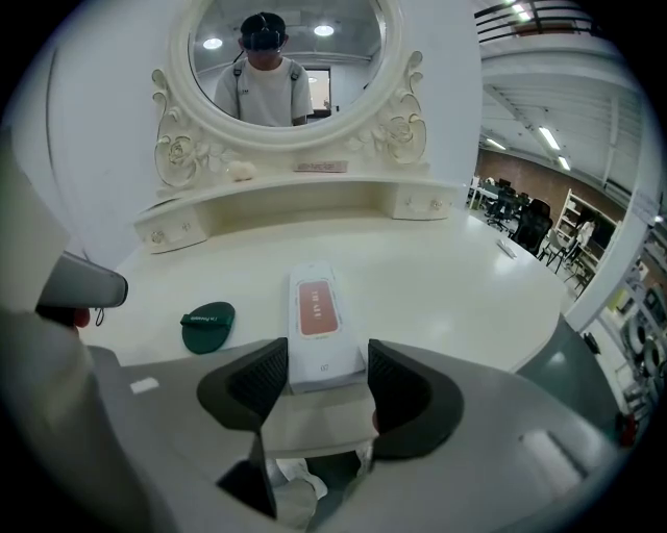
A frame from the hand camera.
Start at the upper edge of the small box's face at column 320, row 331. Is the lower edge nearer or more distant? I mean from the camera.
nearer
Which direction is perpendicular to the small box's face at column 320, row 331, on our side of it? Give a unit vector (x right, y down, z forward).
[-0.01, -0.78, -0.62]
